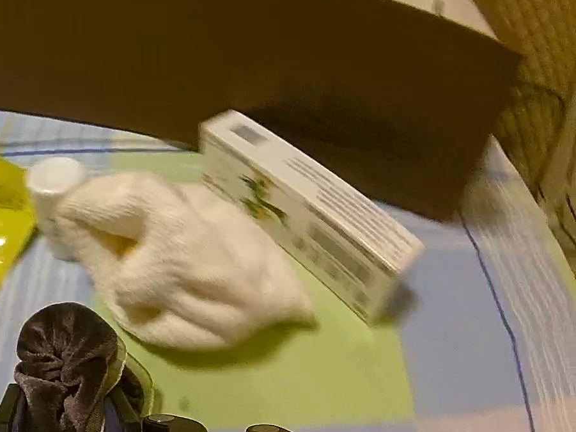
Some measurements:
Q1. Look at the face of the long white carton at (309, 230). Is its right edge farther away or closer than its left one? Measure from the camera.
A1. closer

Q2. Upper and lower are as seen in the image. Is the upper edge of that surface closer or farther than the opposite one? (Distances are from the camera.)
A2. closer

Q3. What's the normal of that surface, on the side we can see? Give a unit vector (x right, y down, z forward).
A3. x=-0.64, y=0.40, z=-0.66

